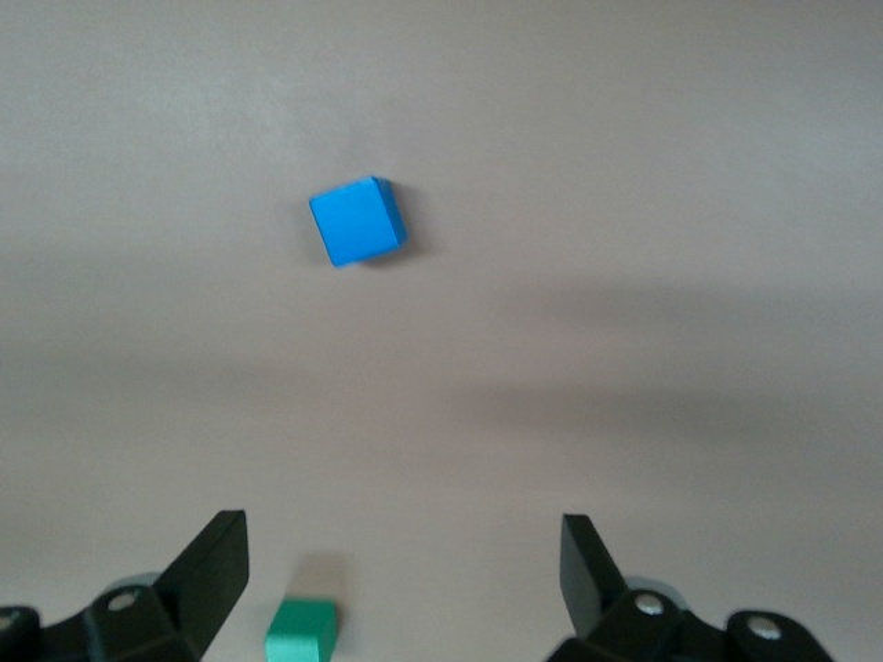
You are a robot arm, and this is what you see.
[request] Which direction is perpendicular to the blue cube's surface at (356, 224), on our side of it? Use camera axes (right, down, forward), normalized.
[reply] x=-0.05, y=0.28, z=-0.96
